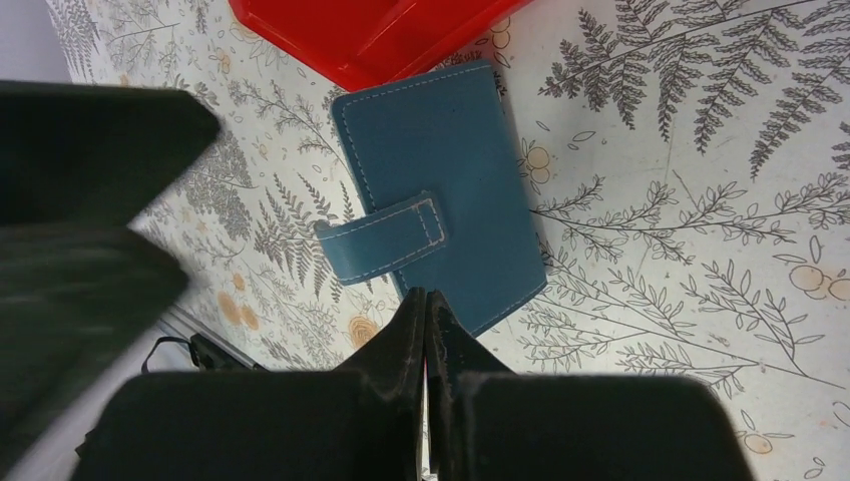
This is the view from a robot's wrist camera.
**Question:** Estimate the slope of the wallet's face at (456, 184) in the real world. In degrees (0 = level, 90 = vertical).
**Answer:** 73°

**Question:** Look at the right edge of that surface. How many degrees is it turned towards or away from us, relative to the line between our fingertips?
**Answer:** 33° away

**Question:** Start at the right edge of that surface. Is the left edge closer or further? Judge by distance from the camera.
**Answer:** Closer

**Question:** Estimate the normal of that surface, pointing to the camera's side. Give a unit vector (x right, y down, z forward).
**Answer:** x=0.53, y=0.03, z=-0.85

